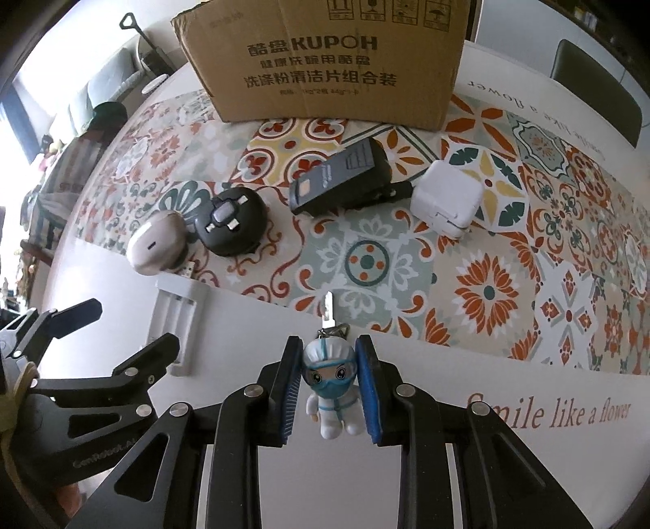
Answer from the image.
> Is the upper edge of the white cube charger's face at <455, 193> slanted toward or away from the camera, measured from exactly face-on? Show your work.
Normal (right, down, forward): (-0.19, -0.33, -0.92)
Result: away
